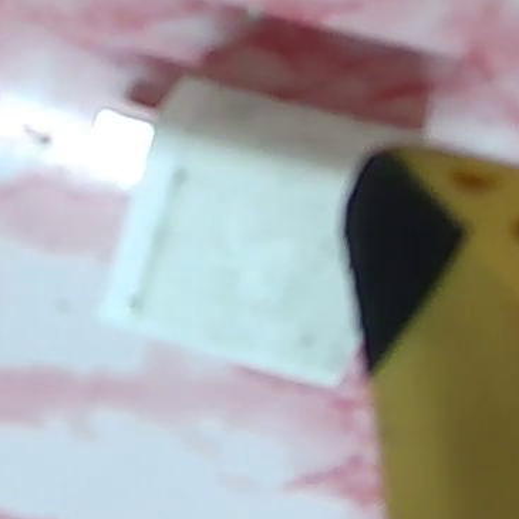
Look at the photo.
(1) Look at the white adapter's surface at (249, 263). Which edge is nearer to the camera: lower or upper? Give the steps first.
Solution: Normal (right, down, forward): (-0.19, 0.50, -0.85)
Result: upper
